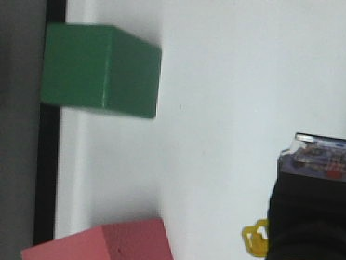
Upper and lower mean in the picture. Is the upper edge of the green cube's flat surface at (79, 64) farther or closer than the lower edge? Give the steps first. Normal (right, down, forward): [-0.51, -0.12, -0.85]
Result: Farther
